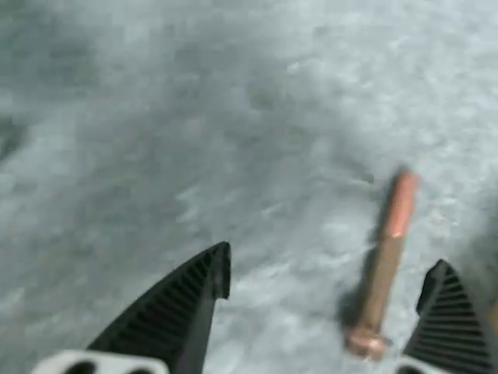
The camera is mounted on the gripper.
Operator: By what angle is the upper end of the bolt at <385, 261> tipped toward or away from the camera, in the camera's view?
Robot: 7° away from the camera
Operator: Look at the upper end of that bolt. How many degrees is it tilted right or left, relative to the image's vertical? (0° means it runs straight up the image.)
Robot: 15° right
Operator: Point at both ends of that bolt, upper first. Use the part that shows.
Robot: <409, 170> and <359, 356>
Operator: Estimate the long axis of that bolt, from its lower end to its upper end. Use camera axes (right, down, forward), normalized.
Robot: [0.34, -0.92, 0.20]
